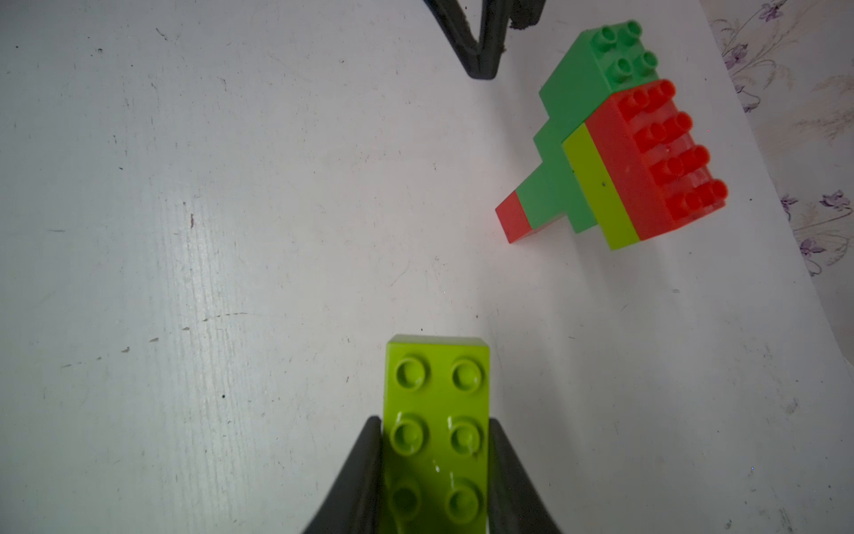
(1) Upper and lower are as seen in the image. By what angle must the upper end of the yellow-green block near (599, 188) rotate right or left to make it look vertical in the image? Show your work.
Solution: Ends: upper (572, 130); lower (626, 246)
Result: Turn it 25° right.
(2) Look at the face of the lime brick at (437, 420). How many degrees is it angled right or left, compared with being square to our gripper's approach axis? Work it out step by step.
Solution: Normal (right, down, forward): [0.01, -0.12, -0.99]
Fingers: [0.02, -0.45, 0.89]
Result: 2° right.
